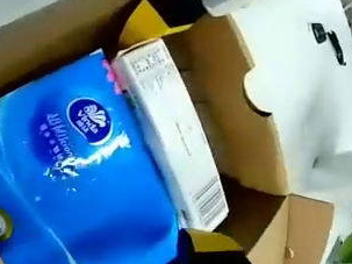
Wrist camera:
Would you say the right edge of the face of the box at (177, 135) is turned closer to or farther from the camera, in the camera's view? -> Farther
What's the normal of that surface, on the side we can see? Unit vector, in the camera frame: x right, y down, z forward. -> (0.64, 0.01, -0.77)
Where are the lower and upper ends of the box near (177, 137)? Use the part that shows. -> (207, 232) and (135, 45)
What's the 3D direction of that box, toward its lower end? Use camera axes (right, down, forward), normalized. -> (0.36, 0.88, 0.31)
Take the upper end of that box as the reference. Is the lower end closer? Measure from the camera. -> No
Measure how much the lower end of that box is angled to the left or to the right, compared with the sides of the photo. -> Right by 21°
